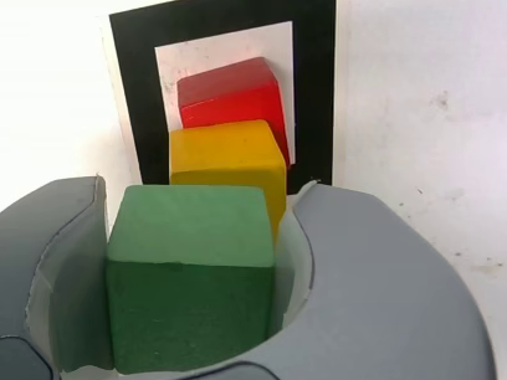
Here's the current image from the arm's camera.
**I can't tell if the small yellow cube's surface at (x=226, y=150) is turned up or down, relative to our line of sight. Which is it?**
up

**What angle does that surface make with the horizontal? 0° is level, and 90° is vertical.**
87°

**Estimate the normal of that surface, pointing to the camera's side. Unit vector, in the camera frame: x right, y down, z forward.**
x=-0.04, y=-0.85, z=-0.52

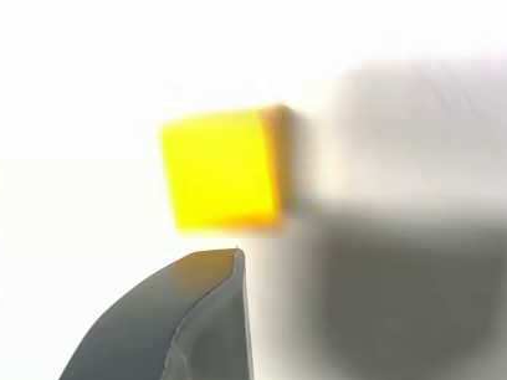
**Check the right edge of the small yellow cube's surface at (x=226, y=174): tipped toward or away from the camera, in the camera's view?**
toward

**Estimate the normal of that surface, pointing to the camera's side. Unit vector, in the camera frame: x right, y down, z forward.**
x=-0.18, y=0.28, z=-0.94

